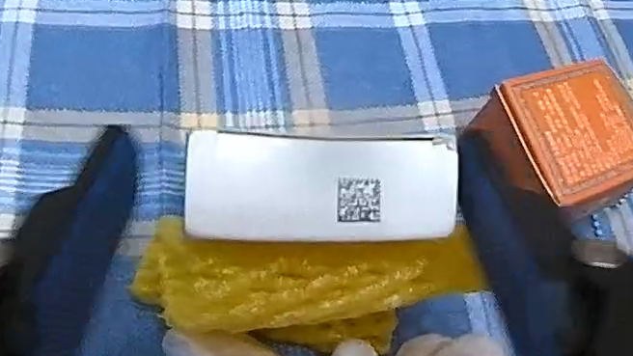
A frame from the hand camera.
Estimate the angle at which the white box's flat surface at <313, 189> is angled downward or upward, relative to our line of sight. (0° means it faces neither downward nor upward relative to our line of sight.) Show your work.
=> Normal (right, down, forward): (0.23, 0.02, -0.97)
Result: down by 3°
